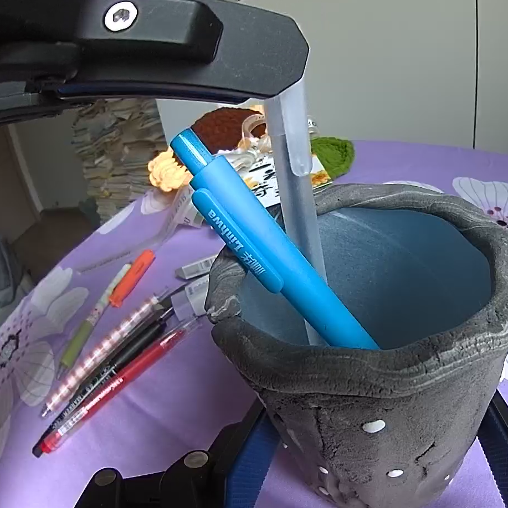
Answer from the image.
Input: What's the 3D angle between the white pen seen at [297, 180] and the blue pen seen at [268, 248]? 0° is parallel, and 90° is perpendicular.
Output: 30°.
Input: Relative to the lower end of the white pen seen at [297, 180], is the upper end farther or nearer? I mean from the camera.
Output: Nearer.
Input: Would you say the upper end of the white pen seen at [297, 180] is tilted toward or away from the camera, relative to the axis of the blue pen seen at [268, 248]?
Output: Toward.
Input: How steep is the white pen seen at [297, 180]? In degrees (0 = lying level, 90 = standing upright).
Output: 83°.
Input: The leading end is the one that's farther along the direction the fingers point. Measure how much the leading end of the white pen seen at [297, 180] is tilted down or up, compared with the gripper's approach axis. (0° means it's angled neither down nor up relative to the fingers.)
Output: 68° down.
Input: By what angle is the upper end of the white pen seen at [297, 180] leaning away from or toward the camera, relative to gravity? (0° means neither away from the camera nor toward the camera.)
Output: 6° away.
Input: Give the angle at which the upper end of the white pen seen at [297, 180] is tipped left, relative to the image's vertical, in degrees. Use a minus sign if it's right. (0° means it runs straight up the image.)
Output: 8
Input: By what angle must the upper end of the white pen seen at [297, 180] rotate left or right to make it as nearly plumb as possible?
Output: Turn it 3° left.
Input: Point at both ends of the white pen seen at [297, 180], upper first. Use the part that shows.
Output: [285, 81] and [312, 280]
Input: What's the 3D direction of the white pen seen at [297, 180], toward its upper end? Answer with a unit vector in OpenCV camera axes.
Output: [-0.23, -0.88, -0.43]
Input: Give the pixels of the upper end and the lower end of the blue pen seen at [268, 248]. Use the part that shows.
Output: [177, 134] and [365, 359]
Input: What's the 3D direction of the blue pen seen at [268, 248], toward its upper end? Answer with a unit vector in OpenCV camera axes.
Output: [-0.65, -0.74, -0.16]
